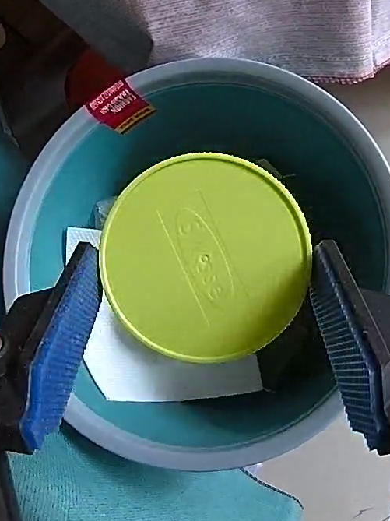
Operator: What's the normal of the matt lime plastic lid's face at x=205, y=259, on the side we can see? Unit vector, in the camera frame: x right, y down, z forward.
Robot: [-0.03, 0.04, -1.00]
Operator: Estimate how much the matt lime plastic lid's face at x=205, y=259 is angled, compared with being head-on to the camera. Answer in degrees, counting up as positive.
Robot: -2
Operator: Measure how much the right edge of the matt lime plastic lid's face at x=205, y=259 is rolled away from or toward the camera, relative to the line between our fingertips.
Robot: 1 degree toward
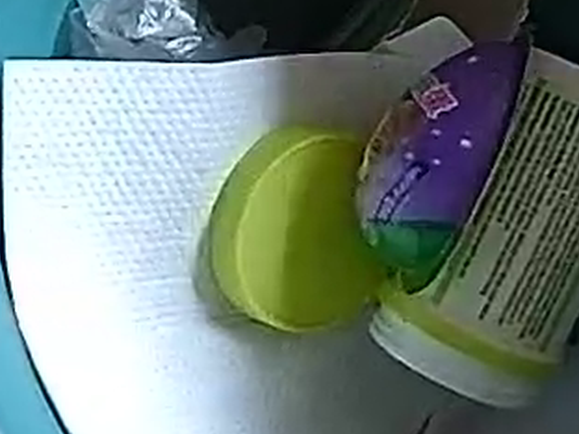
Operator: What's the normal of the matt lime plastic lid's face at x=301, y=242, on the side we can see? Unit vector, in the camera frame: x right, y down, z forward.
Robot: [0.49, 0.24, -0.84]
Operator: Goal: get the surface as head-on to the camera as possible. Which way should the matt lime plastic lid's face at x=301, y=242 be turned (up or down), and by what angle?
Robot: Turn it 17 degrees up
